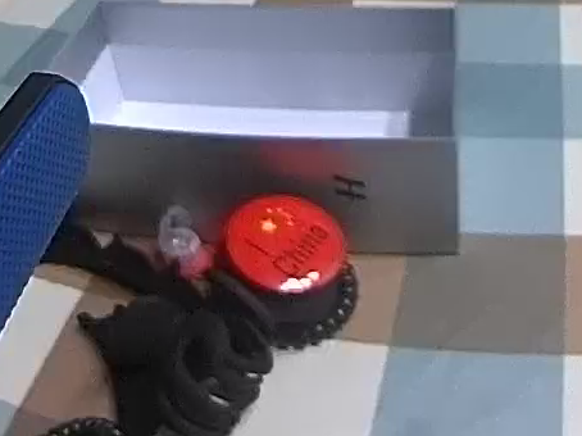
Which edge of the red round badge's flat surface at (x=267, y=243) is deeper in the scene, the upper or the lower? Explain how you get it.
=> Normal (right, down, forward): [0.11, -0.57, -0.81]
Result: upper
